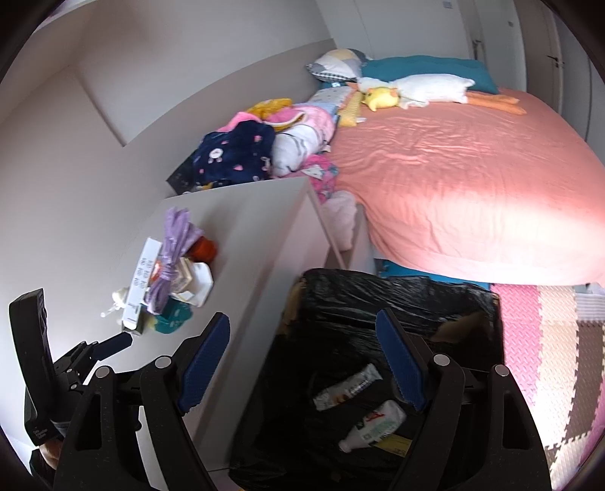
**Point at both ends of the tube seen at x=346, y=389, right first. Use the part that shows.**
x=377, y=370 and x=314, y=406

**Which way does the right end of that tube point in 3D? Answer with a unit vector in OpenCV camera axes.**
[0.85, -0.53, 0.04]

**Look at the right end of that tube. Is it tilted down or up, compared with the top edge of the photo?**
up

